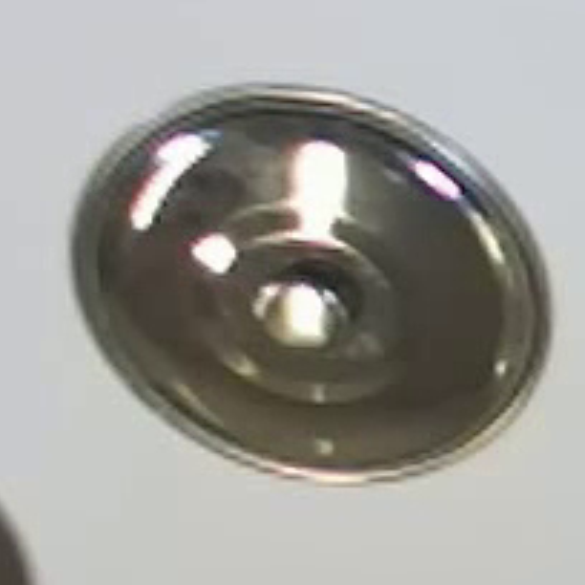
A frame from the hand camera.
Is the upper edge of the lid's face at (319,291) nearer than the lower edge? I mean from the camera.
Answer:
Yep.
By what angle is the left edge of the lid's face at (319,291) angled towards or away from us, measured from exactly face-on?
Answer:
Away by 16°.
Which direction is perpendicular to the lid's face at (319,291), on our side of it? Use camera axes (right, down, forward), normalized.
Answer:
x=-0.27, y=0.28, z=-0.92
